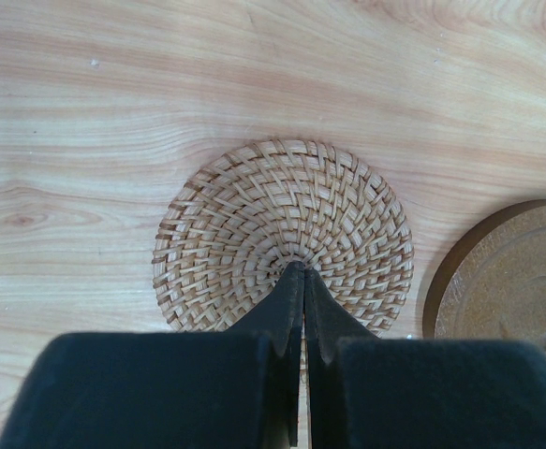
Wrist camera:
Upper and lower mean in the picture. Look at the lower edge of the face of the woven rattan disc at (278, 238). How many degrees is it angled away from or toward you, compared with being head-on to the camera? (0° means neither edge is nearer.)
Away by 16°.

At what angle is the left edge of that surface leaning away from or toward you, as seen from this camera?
Toward by 6°.

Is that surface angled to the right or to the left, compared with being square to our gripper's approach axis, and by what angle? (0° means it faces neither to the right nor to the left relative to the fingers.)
Right by 13°.

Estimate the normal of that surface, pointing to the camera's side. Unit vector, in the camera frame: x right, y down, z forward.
[0.08, 0.24, -0.97]

